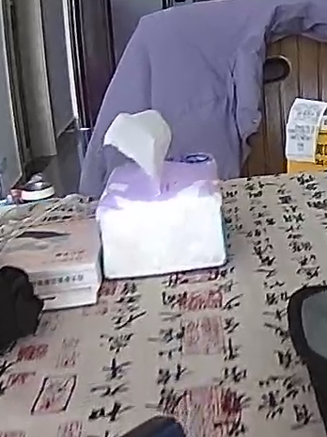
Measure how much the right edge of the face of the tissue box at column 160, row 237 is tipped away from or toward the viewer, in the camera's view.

1 degree toward.

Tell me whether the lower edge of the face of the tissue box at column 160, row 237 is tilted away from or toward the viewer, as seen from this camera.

Away.

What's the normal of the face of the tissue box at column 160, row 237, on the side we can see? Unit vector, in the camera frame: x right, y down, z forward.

(-0.01, 0.28, -0.96)

